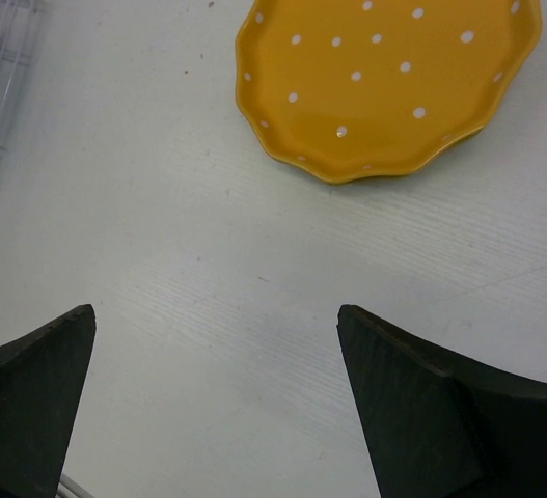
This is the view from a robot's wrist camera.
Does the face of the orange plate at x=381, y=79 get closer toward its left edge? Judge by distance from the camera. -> no
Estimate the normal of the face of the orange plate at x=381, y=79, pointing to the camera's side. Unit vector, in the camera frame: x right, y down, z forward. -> [-0.35, -0.06, -0.94]
